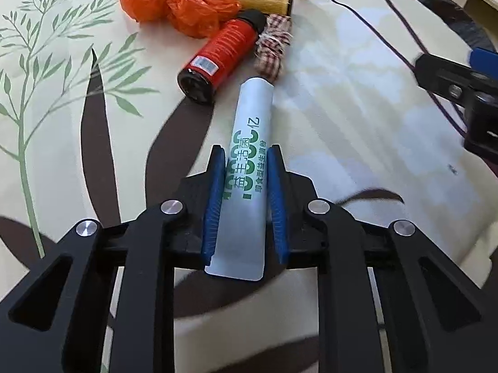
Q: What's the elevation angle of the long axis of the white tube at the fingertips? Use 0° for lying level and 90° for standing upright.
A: 3°.
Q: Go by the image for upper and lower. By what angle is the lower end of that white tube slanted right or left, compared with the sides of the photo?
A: 5° left.
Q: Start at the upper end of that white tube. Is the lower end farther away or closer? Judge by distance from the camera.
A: Closer.
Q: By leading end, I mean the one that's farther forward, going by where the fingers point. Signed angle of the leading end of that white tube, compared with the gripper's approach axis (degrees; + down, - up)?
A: -38
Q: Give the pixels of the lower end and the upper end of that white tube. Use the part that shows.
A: x=237, y=279 and x=255, y=77
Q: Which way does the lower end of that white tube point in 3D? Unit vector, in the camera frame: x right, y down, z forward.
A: (-0.08, 0.96, -0.28)
